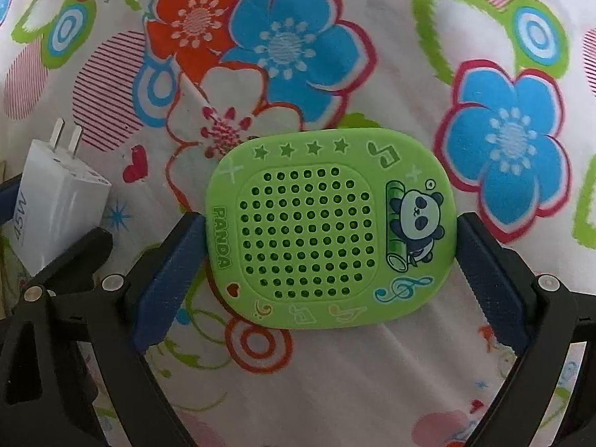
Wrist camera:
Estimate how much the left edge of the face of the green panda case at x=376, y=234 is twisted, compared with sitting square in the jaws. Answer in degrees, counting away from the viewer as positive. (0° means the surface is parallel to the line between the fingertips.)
1
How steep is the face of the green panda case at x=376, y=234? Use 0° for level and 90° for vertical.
2 deg
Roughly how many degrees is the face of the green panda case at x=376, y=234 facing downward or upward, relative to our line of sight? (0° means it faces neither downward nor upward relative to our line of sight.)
down by 7 deg
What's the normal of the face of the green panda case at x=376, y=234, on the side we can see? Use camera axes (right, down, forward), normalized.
[-0.13, 0.09, -0.99]
